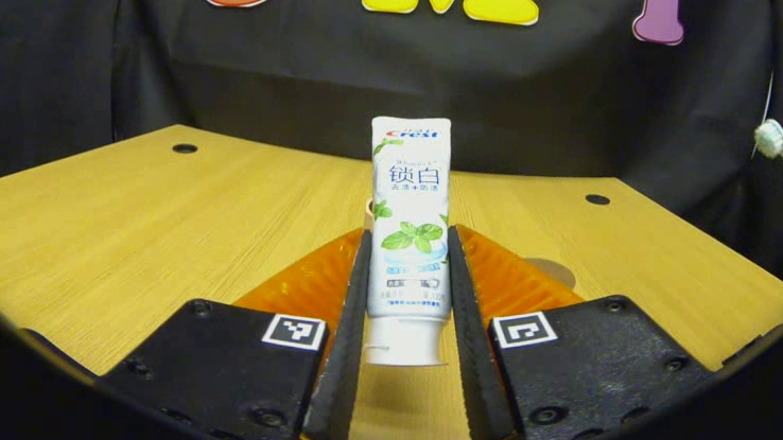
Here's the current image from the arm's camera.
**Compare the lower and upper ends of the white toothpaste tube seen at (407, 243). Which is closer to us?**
The lower end

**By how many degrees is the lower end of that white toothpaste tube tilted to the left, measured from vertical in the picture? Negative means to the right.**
2

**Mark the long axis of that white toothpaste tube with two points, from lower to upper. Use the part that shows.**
(403, 365) and (411, 117)

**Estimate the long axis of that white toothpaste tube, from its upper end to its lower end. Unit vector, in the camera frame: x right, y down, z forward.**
[-0.05, 0.97, -0.23]

